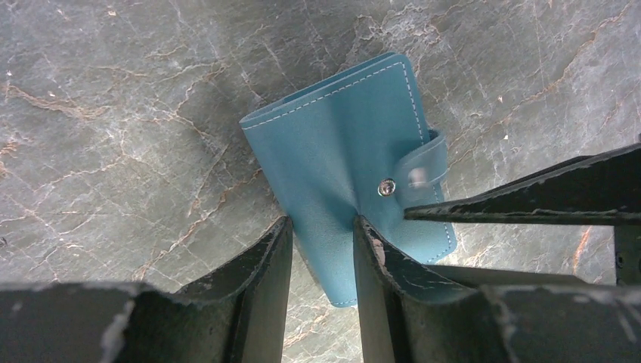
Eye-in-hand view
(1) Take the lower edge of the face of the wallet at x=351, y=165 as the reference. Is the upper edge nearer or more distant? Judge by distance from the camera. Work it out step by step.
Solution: Normal (right, down, forward): [0.21, 0.34, -0.92]
Result: nearer
